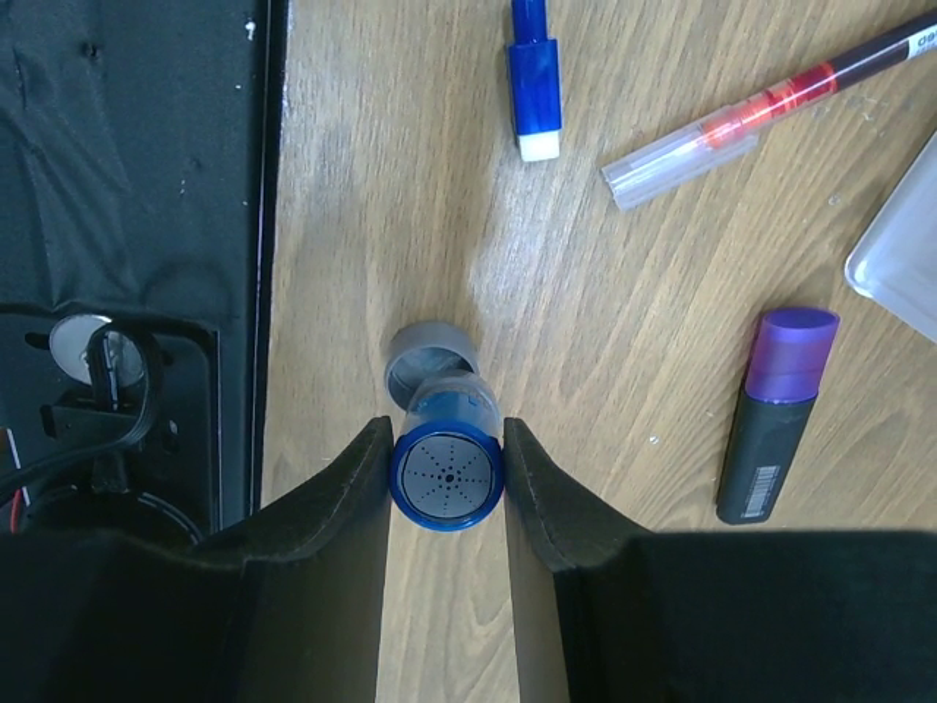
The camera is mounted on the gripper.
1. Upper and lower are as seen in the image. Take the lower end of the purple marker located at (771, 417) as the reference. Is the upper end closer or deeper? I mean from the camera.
closer
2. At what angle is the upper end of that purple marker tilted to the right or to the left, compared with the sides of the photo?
right by 17°
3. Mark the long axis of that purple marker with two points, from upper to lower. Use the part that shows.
(805, 306) and (738, 527)
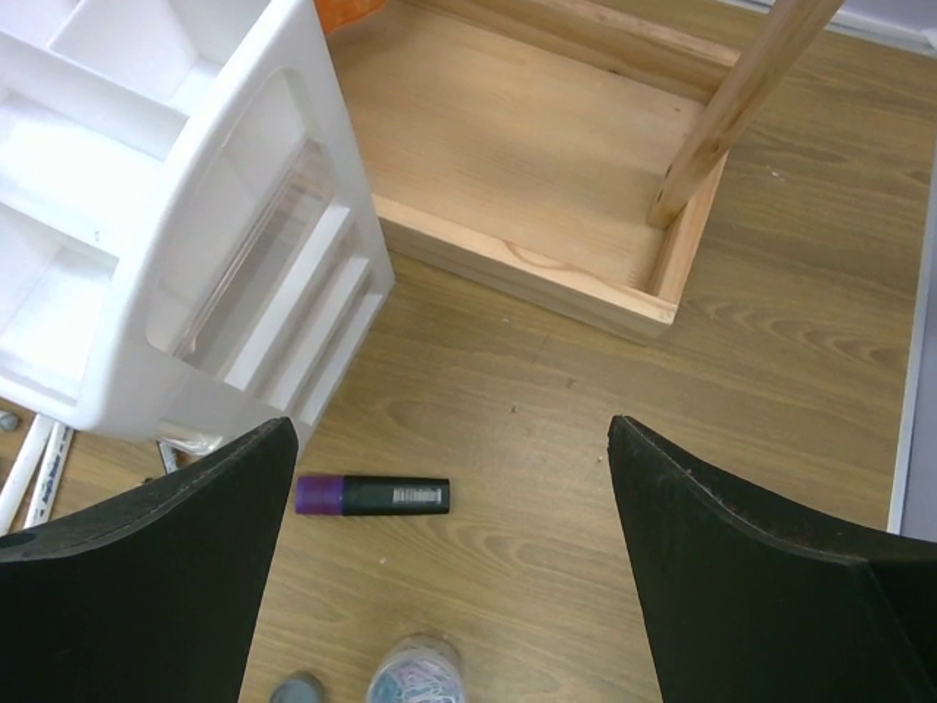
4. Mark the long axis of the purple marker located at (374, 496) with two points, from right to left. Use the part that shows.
(450, 497) and (295, 495)
